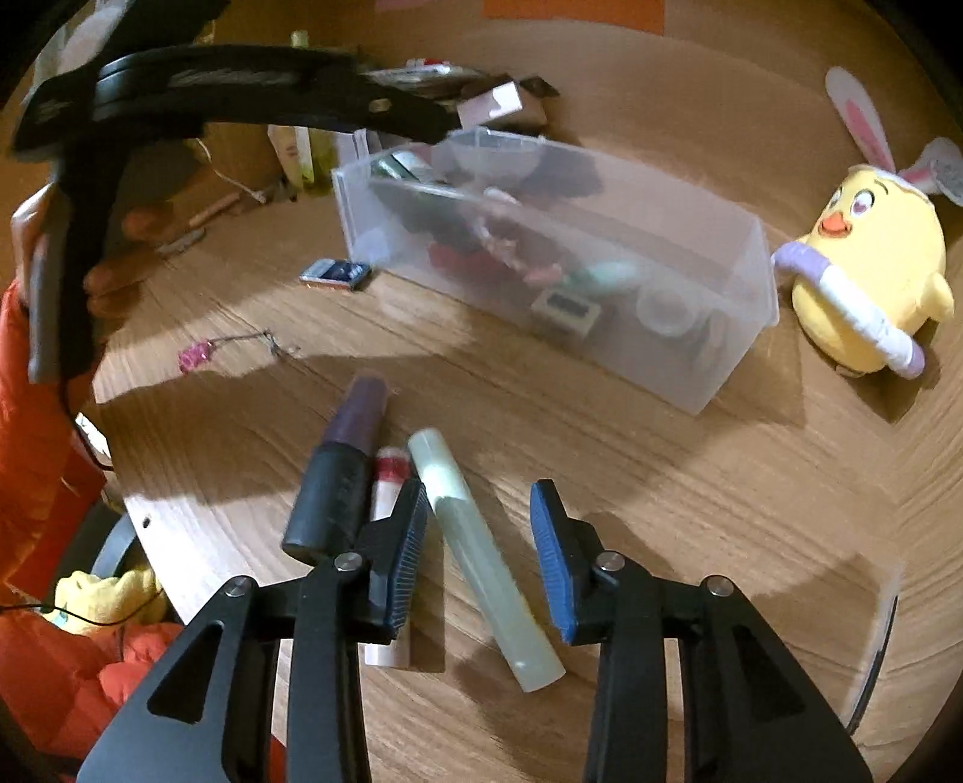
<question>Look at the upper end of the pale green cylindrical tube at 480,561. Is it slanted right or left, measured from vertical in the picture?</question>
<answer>left</answer>
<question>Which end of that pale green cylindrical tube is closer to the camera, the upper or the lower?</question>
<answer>the lower end</answer>
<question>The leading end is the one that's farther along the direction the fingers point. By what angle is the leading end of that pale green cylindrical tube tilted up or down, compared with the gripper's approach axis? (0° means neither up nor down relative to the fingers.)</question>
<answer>up by 36 deg</answer>
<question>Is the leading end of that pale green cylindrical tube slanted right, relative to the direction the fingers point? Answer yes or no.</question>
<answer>no</answer>
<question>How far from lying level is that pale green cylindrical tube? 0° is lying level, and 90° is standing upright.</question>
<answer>0 deg</answer>
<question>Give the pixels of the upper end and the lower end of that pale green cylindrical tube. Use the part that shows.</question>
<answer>420,430 and 544,686</answer>
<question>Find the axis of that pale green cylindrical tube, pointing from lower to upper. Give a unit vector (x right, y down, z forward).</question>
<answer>(-0.42, -0.70, 0.58)</answer>
